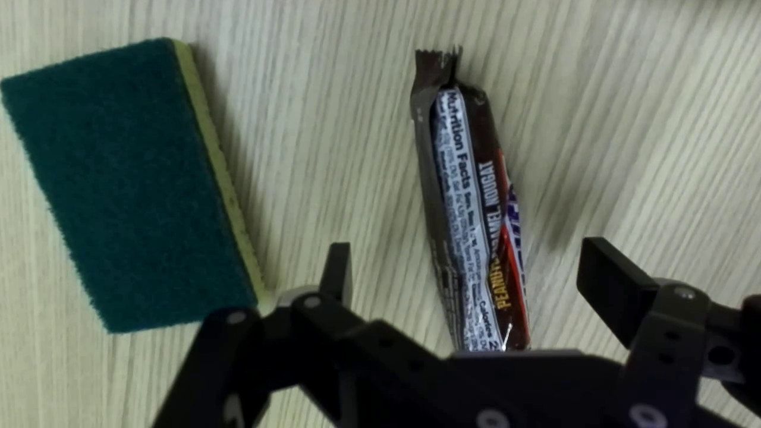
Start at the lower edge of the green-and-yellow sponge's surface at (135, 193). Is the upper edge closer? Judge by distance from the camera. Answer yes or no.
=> yes
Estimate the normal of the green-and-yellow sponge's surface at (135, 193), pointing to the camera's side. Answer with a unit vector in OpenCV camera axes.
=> x=-0.07, y=0.28, z=-0.96
